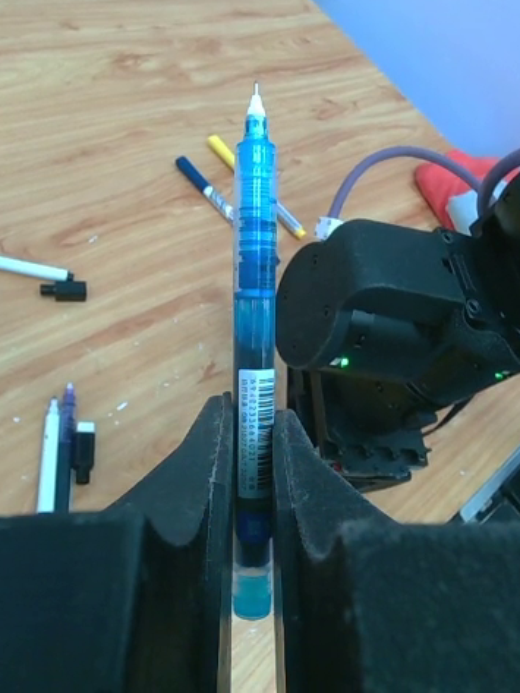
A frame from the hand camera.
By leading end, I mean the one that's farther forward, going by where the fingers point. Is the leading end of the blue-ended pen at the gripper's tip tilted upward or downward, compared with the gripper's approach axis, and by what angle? 41 degrees up
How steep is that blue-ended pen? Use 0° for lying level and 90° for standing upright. 31 degrees
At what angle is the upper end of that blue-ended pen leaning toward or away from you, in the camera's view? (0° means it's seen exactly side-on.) 1 degree toward
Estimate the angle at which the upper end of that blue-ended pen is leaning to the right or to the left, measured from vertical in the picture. 1 degree right
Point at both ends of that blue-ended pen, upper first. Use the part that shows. (257, 84) and (252, 619)
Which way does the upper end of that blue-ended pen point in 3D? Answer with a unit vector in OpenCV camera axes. x=0.01, y=-1.00, z=-0.01
